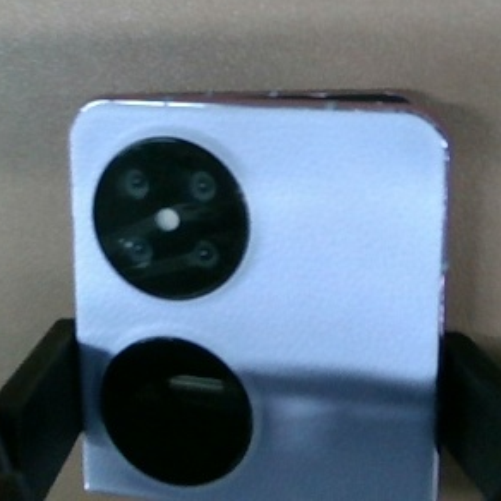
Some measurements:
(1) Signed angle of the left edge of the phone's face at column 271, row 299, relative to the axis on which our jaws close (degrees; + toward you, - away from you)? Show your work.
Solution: Normal (right, down, forward): x=-0.23, y=0.34, z=-0.91
Line between the fingertips: x=1.00, y=0.00, z=-0.09
Result: -8
